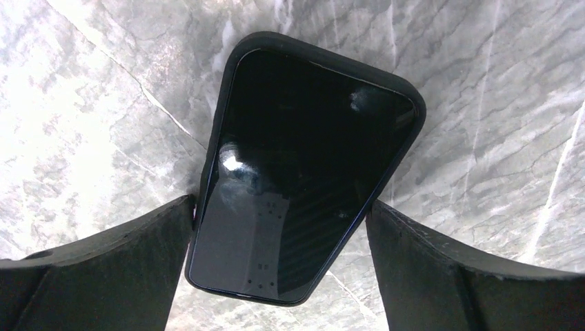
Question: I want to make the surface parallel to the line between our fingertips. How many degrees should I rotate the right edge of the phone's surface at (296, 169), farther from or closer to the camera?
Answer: 0 degrees.

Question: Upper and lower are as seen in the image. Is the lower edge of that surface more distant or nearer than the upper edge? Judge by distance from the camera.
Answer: More distant.

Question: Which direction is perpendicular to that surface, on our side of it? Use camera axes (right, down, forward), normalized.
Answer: (0.00, 0.56, -0.83)

